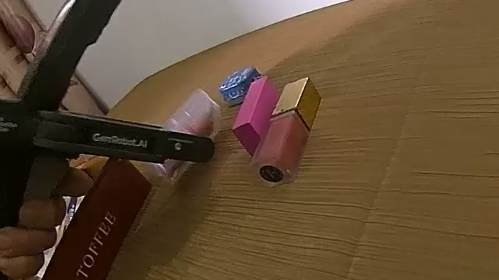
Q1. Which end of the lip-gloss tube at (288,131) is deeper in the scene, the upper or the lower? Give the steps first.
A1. Ends: lower (269,184); upper (310,78)
Axis, upper to lower (right, down, forward): x=-0.34, y=0.77, z=-0.54
Result: Upper.

